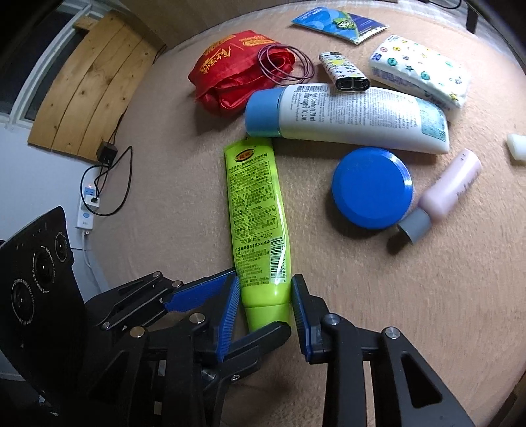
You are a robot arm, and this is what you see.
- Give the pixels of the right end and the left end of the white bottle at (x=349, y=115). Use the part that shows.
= (x=450, y=140) and (x=244, y=112)
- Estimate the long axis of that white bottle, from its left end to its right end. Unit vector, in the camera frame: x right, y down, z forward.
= x=0.86, y=0.22, z=-0.46
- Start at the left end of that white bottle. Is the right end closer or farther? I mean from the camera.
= closer
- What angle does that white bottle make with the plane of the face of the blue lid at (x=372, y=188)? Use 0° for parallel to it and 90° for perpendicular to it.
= 4 degrees
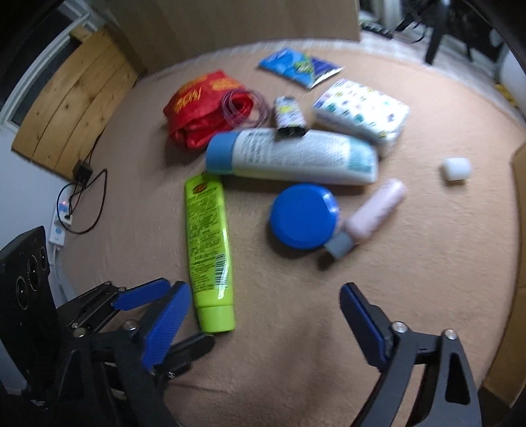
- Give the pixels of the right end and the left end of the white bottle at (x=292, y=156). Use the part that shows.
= (x=378, y=166) and (x=205, y=155)
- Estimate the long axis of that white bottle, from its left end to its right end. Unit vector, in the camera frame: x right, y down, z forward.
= x=0.94, y=0.12, z=-0.31
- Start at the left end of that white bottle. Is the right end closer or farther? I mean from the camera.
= closer
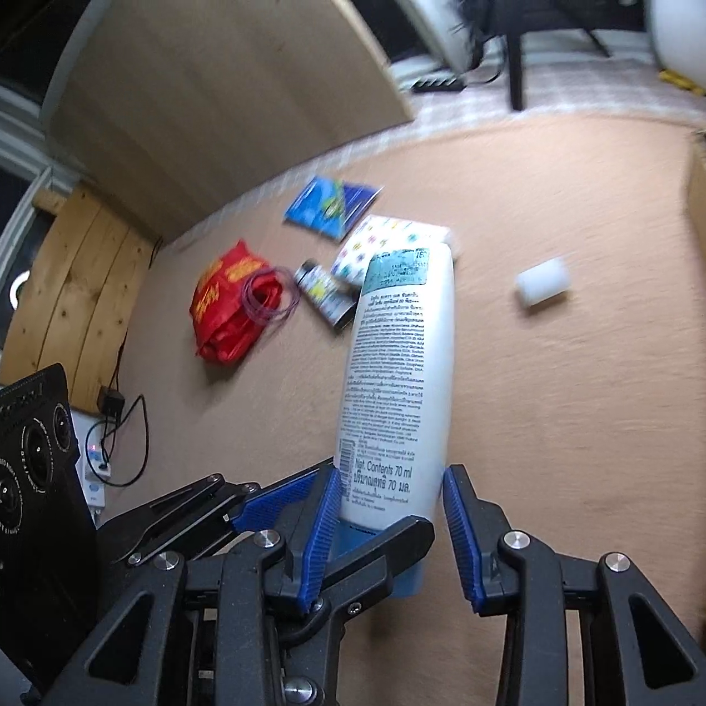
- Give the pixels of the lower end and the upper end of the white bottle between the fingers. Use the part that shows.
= (x=370, y=560) and (x=418, y=239)
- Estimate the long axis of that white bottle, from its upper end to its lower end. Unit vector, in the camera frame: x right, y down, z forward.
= x=-0.17, y=0.96, z=-0.21
